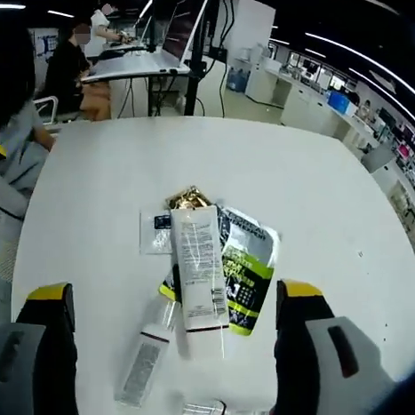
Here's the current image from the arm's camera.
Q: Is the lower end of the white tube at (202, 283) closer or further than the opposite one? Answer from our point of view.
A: closer
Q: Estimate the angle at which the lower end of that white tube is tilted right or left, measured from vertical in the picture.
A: right by 7°
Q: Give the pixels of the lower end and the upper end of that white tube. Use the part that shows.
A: (211, 358) and (191, 207)
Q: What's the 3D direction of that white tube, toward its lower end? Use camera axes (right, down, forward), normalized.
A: x=0.17, y=0.73, z=-0.66
